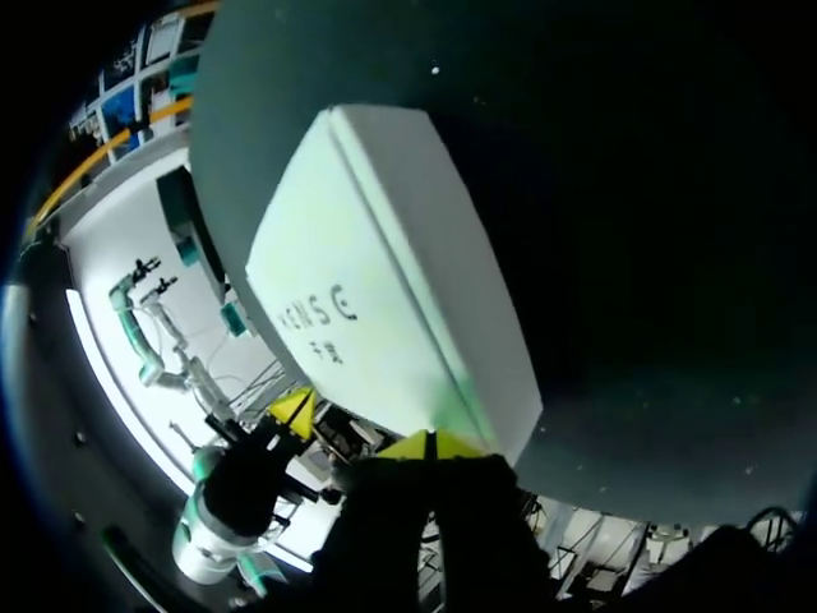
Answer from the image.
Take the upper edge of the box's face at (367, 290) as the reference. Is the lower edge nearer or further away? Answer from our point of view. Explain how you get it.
Normal (right, down, forward): [-0.63, 0.49, -0.60]
Result: Further away
